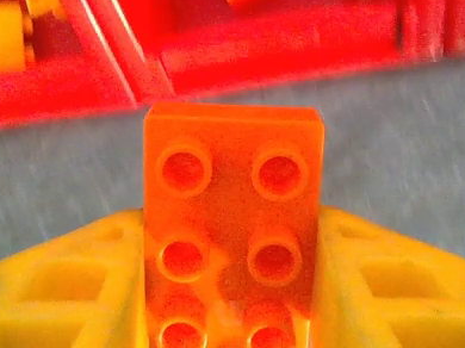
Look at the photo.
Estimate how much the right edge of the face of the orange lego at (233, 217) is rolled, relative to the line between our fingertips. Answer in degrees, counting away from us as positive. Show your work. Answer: Normal (right, down, forward): [0.01, 0.36, -0.93]
Line between the fingertips: [1.00, 0.00, 0.00]
Result: 1
